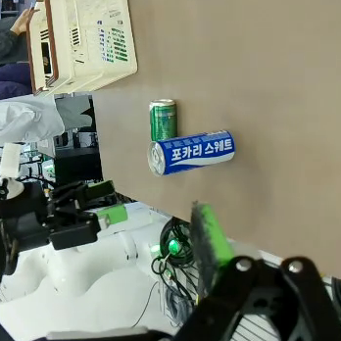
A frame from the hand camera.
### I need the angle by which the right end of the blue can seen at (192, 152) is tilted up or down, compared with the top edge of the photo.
11 deg up

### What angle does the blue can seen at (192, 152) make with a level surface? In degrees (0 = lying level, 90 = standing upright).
85 deg

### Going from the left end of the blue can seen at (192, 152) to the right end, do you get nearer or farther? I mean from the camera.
farther

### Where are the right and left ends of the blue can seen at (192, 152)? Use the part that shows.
(235, 144) and (148, 161)

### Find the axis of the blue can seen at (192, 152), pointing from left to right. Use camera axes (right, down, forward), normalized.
x=0.91, y=-0.18, z=0.38

